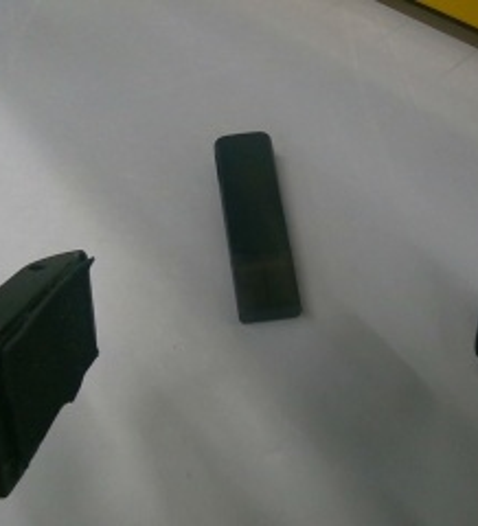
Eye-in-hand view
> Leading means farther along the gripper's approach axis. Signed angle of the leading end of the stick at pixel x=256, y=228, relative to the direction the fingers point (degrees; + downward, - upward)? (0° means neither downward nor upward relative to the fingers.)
-41
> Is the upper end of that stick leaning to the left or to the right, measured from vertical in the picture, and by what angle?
to the left by 10°
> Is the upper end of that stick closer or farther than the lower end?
farther
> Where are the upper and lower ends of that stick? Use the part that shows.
x=240, y=133 and x=272, y=320
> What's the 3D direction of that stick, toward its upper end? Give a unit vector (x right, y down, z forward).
x=-0.12, y=-0.84, z=0.53
